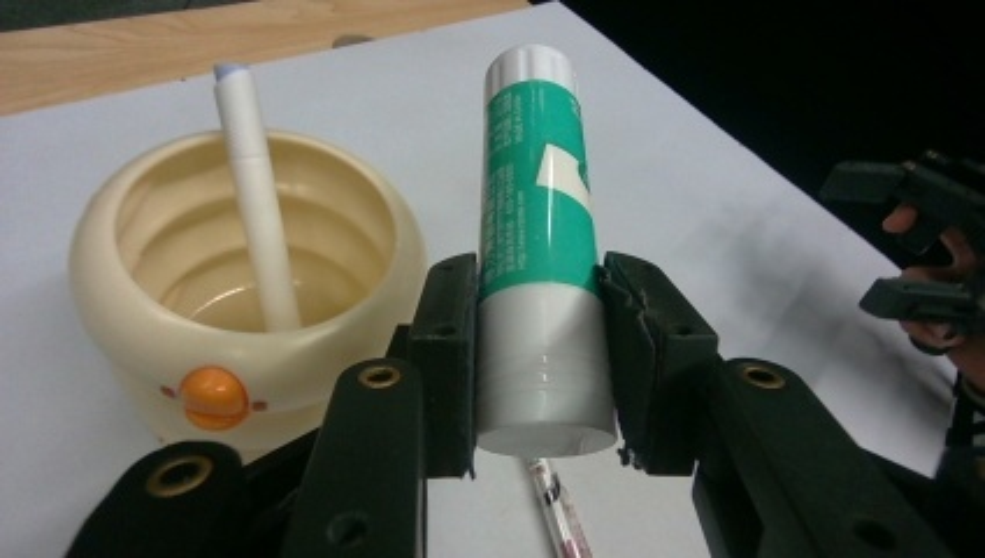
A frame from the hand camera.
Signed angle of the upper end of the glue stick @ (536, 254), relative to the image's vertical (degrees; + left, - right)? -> 0
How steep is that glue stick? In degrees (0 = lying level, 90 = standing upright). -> 6 degrees.
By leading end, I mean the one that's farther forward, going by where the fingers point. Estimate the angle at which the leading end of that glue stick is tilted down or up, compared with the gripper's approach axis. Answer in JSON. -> {"direction": "up", "degrees": 42}
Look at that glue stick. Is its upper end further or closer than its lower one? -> Further.
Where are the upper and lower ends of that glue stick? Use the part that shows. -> (536, 44) and (536, 456)
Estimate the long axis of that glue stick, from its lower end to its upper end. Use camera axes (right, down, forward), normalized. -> (0.04, -0.86, 0.52)
